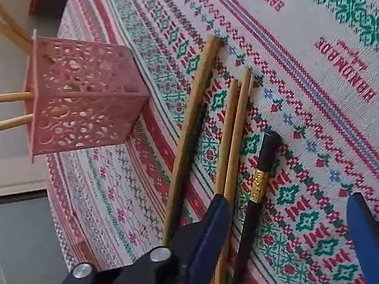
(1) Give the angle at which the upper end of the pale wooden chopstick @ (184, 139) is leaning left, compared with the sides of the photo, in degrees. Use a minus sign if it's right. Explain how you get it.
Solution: Ends: upper (215, 36); lower (164, 244)
Result: -14
